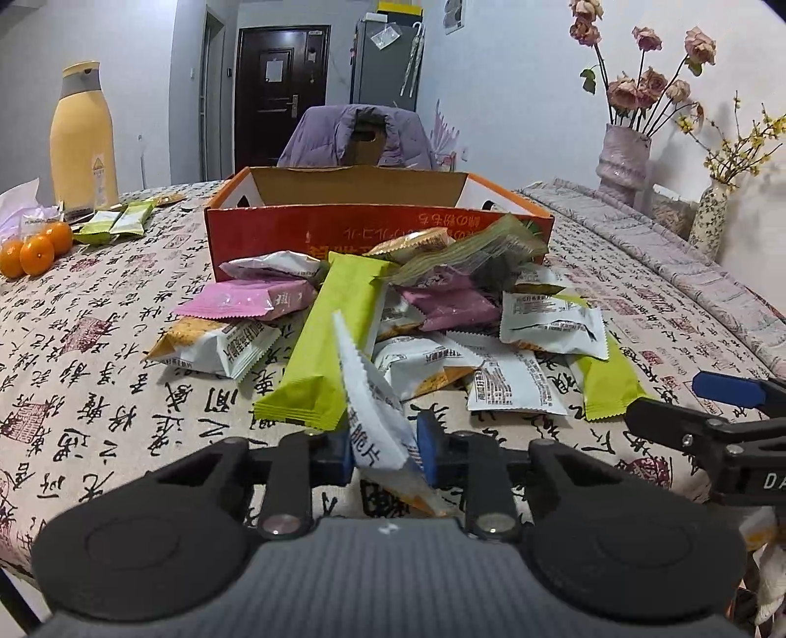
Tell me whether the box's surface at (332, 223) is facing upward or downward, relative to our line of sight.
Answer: down
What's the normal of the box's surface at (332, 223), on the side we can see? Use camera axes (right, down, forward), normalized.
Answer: x=0.20, y=0.57, z=-0.80
